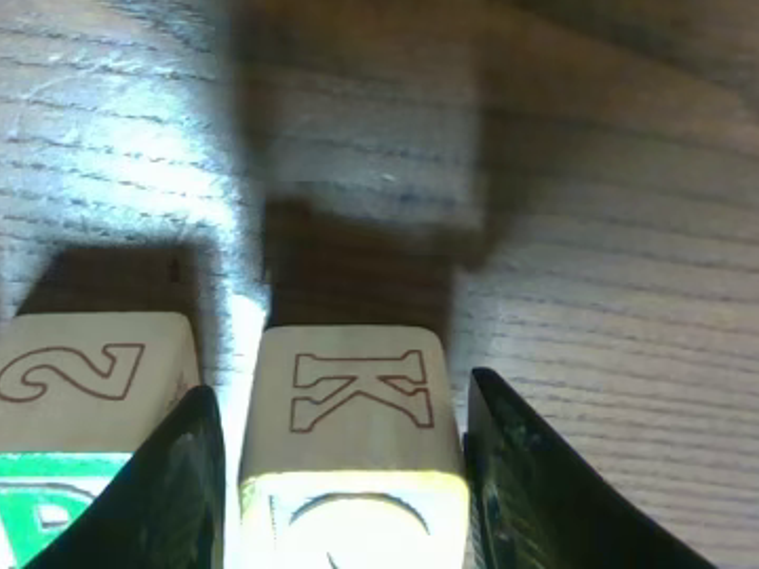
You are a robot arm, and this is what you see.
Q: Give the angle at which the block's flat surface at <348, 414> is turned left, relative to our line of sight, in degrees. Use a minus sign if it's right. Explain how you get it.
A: Normal (right, down, forward): (0.02, -0.79, -0.61)
Result: 0
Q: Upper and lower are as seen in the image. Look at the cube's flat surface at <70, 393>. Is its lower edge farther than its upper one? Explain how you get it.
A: Normal (right, down, forward): (0.04, -0.81, -0.59)
Result: No
